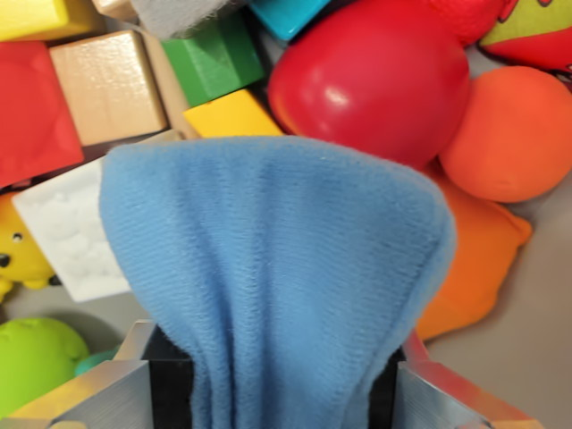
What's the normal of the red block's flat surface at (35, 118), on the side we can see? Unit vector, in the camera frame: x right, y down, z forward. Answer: (0.85, 0.04, -0.53)
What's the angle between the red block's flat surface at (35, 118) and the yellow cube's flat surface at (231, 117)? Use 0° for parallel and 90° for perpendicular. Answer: 62°
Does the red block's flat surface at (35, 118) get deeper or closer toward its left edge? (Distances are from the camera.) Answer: closer
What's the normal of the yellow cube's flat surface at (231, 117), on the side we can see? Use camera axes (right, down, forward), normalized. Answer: (-0.06, 0.24, -0.97)
